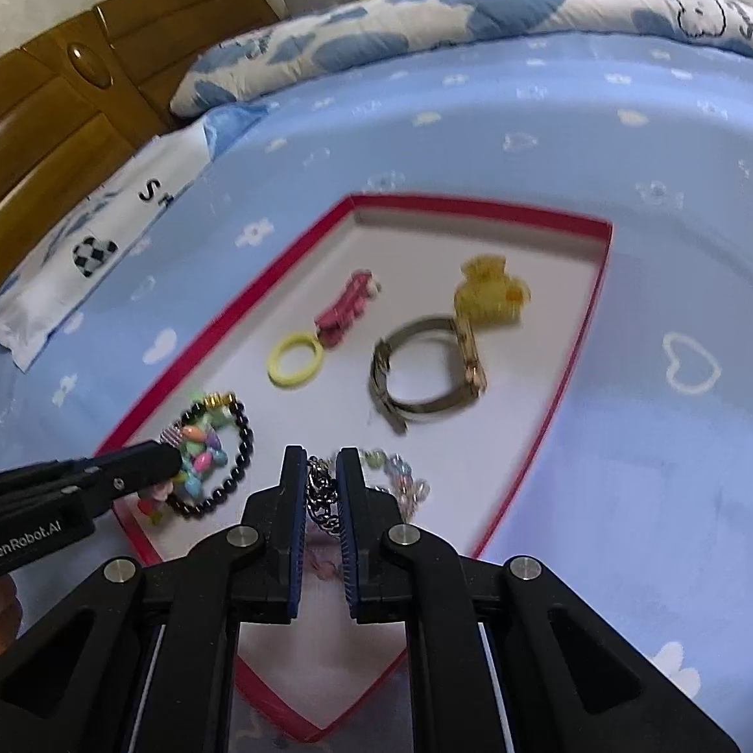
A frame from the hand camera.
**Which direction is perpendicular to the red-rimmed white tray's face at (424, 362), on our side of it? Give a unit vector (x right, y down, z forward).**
(-0.30, -0.58, -0.76)

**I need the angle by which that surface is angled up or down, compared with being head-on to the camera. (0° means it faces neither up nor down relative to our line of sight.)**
up by 38°

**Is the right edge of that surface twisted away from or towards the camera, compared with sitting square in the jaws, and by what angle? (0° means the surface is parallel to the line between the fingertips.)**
towards the camera by 24°

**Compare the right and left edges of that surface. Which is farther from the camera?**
the left edge

